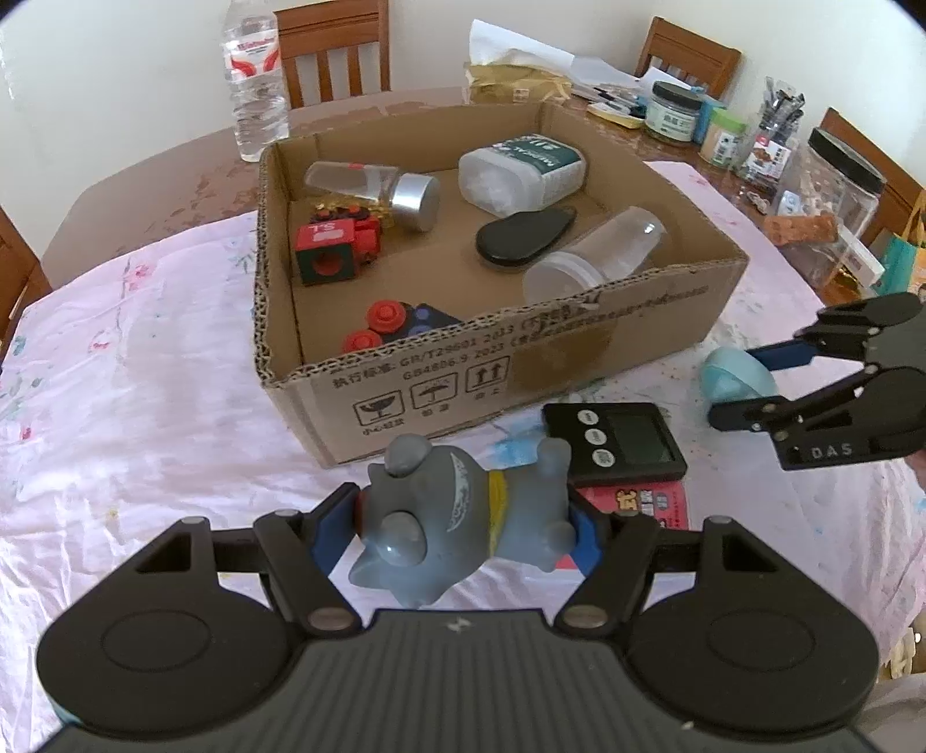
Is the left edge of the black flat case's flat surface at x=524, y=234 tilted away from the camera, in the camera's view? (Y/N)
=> N
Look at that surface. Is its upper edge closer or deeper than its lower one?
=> deeper
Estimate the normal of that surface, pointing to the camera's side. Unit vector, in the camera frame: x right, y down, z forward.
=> [0.08, -0.52, -0.85]
